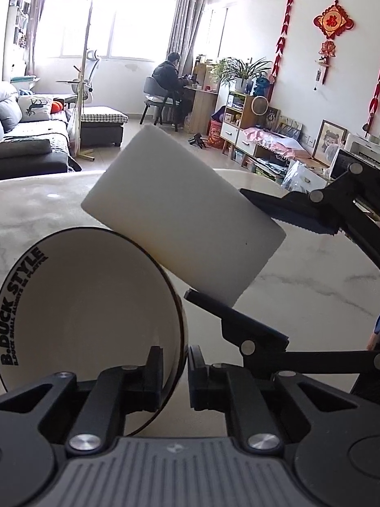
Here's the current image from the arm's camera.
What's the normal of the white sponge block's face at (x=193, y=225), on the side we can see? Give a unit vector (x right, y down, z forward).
(0.24, 0.07, -0.97)
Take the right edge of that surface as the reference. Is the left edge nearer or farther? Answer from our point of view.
Nearer.
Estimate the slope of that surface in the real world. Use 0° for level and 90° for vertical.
58 deg.
